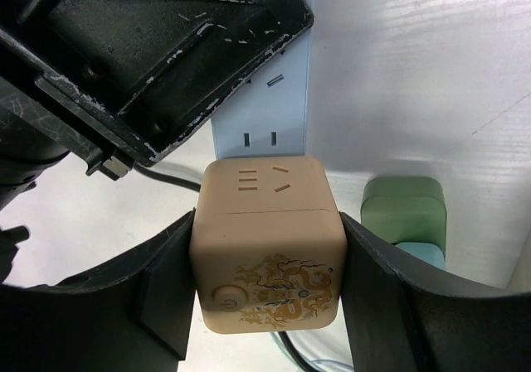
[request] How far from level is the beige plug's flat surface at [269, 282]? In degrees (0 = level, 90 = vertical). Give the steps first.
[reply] Normal (right, down, forward): (0.04, 0.54, -0.84)
Up: (-0.47, 0.39, -0.79)
Result: 31°
